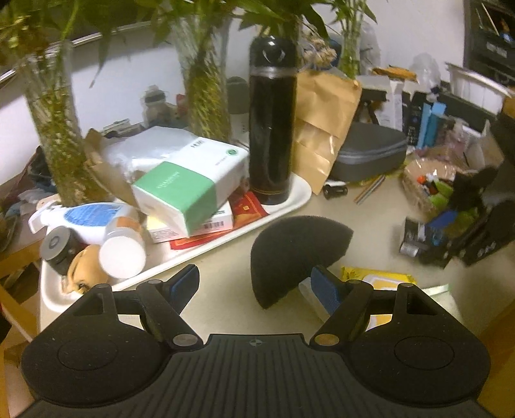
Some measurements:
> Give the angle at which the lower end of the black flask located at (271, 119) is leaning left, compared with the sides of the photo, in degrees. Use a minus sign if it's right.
2
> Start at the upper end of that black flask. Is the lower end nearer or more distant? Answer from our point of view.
more distant
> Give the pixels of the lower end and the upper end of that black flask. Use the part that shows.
(267, 205) and (273, 36)
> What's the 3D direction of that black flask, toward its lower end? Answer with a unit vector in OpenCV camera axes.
[-0.01, 0.80, 0.60]
